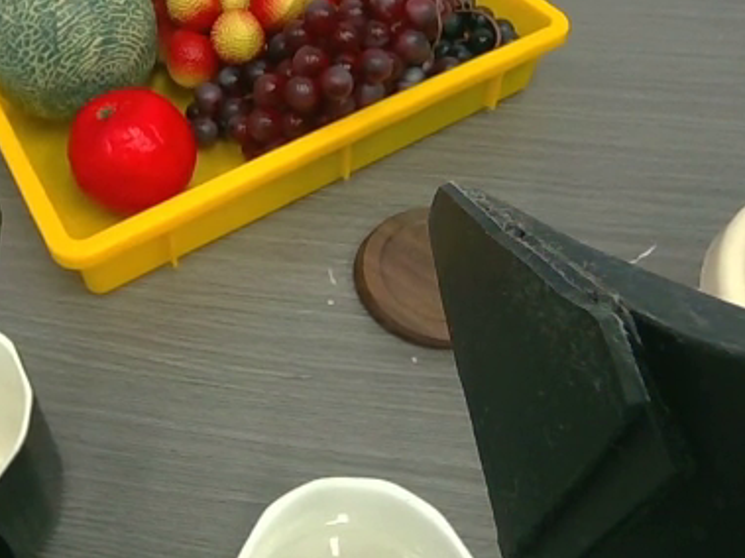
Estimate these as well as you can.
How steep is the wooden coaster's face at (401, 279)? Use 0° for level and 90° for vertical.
2°.

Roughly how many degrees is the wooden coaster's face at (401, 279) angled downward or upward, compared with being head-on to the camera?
34° up.

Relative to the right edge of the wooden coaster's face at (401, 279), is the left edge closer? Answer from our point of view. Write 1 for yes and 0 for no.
1

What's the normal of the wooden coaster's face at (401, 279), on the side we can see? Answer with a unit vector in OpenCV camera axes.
(0.13, -0.56, -0.82)

